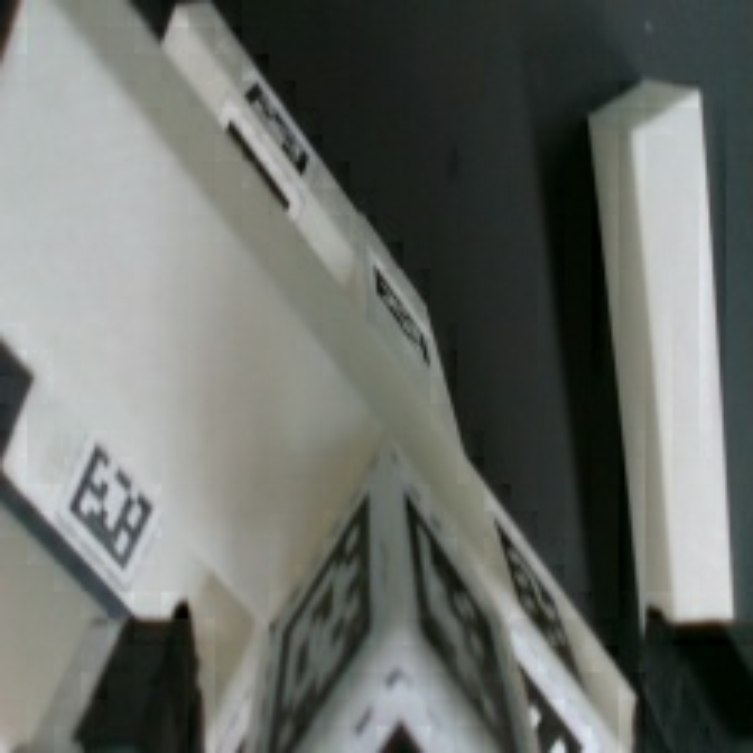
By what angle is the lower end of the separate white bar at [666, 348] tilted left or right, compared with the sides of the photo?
4 degrees right.
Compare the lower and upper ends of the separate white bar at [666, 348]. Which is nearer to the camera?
The upper end.
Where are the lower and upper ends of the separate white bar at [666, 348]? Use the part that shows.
[686, 620] and [646, 82]
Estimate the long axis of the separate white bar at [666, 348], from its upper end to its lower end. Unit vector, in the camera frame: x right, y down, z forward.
x=0.30, y=0.90, z=0.33
